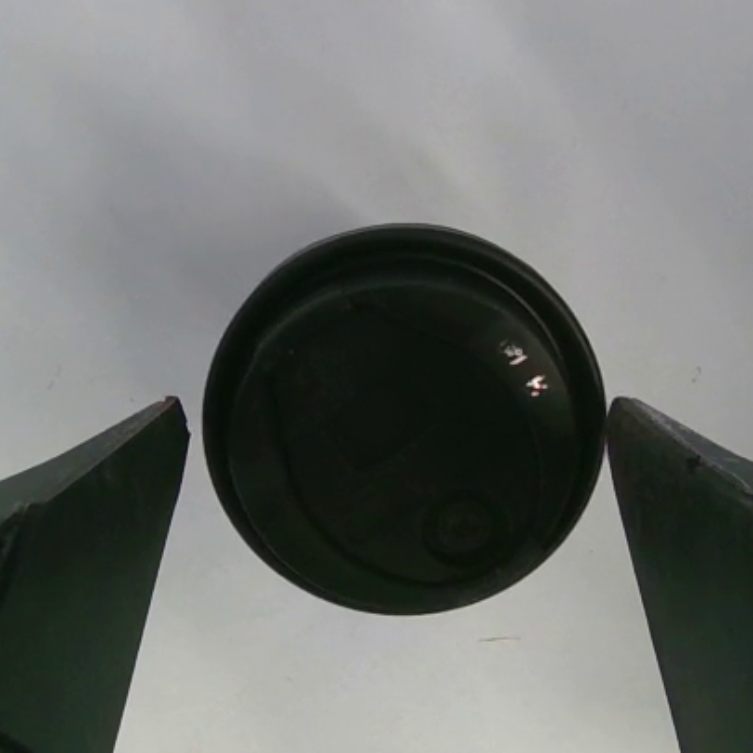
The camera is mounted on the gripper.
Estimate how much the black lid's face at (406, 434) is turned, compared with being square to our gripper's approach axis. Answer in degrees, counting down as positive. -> -39
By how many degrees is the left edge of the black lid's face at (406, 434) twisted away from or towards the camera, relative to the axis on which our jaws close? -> 1° away
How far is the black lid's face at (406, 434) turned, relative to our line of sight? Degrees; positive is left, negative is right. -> 0
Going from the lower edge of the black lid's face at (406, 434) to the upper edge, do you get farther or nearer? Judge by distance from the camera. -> nearer
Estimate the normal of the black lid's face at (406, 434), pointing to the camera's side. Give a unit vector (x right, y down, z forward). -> (-0.05, 0.27, -0.96)
